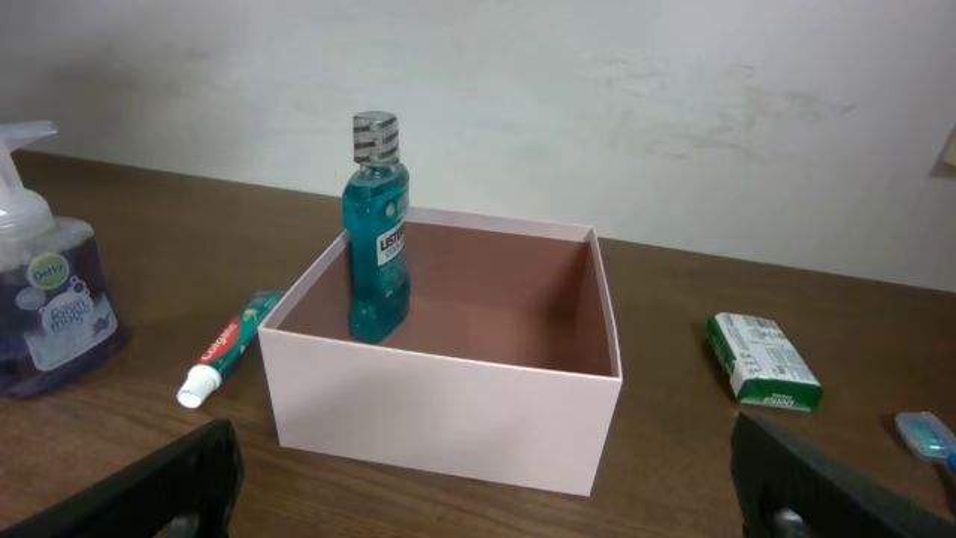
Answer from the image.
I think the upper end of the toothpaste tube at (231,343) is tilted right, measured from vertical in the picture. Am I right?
yep
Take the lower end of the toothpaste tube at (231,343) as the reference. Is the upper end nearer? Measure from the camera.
nope
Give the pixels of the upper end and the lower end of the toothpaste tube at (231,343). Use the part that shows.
(273,286) and (185,406)
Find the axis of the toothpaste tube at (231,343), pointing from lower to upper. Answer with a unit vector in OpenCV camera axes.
[-0.01, -0.46, 0.89]
